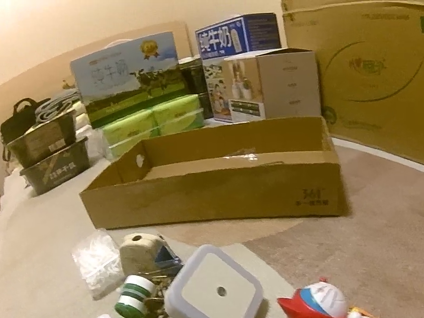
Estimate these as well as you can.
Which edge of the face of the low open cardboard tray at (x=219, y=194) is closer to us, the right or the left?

the right edge

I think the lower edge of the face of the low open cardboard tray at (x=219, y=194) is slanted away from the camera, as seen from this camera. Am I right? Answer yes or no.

yes

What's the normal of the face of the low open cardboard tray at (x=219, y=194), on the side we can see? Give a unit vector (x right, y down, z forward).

x=-0.22, y=0.40, z=-0.89

